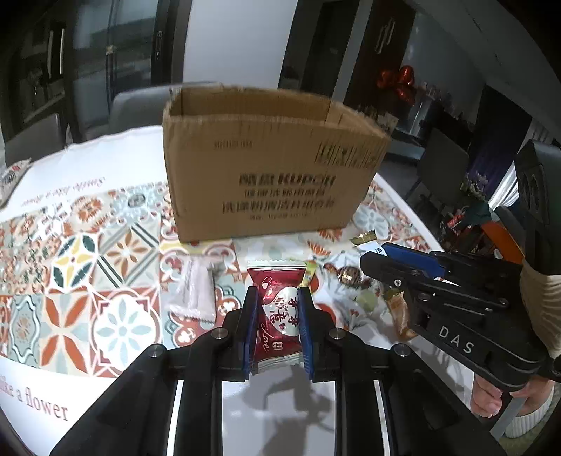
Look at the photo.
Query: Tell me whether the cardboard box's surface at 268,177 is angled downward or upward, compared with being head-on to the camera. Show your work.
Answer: Normal (right, down, forward): [0.27, 0.74, -0.61]
Result: downward
